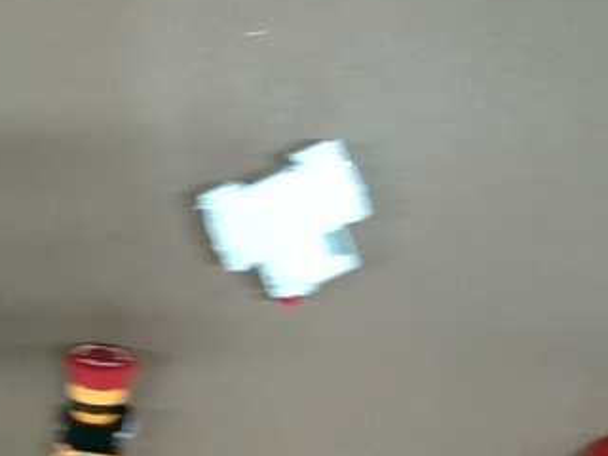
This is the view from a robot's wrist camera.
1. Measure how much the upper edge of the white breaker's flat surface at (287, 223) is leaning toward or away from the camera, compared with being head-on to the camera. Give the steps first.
Normal (right, down, forward): (0.16, 0.13, -0.98)
Result: Toward the camera by 7°.
